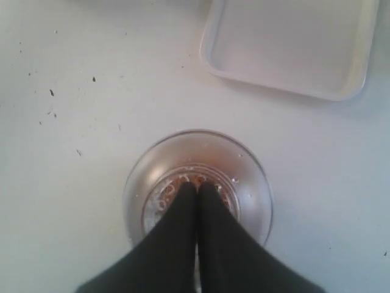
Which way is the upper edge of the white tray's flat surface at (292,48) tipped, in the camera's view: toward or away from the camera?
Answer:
away
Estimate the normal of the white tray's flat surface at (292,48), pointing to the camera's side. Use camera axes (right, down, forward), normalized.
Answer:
(-0.10, -0.12, -0.99)
